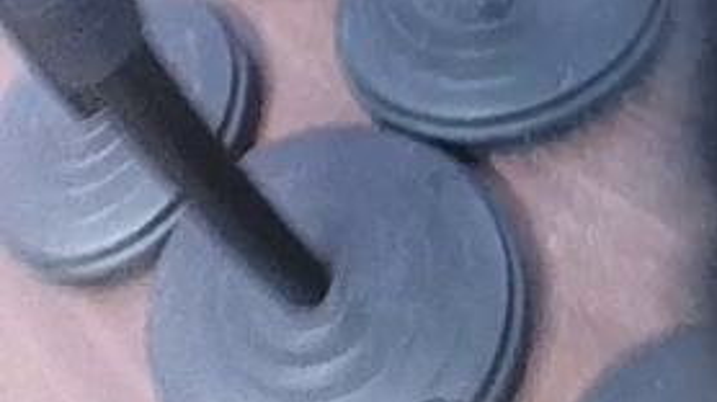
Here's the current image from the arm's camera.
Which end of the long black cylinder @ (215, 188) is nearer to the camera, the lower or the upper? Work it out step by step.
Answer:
Ends: lower (320, 300); upper (118, 67)
Axis, upper to lower (right, down, forward): x=0.38, y=0.50, z=0.78
Result: Upper
